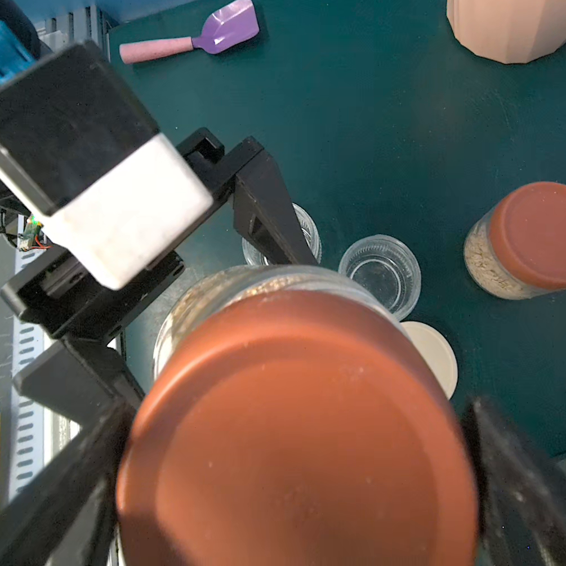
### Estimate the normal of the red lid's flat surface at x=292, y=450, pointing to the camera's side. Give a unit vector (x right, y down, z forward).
[-0.05, 0.19, -0.98]

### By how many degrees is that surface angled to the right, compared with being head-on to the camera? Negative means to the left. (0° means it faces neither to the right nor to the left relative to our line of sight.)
-2

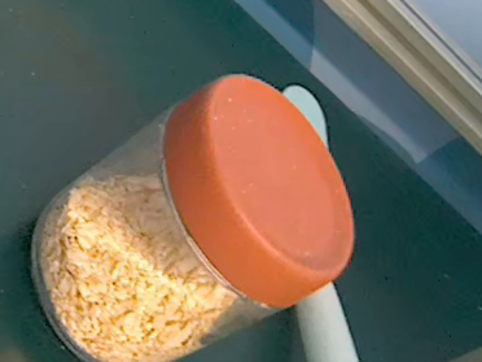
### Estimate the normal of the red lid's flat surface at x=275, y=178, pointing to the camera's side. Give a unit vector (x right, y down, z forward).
[0.73, -0.38, -0.57]

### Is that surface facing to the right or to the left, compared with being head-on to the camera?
Right.

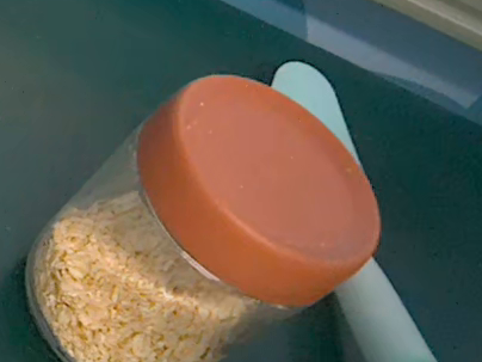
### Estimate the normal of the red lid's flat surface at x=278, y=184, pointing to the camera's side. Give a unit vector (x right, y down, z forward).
[0.63, -0.51, -0.59]

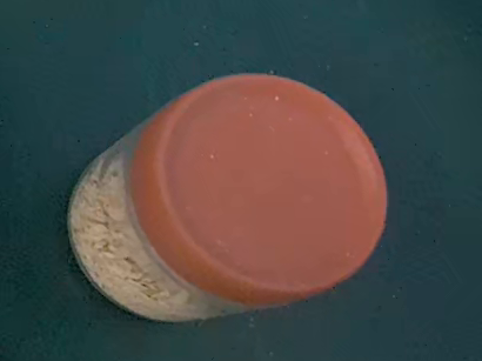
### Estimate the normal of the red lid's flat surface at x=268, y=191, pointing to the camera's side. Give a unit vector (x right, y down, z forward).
[0.41, -0.25, -0.88]

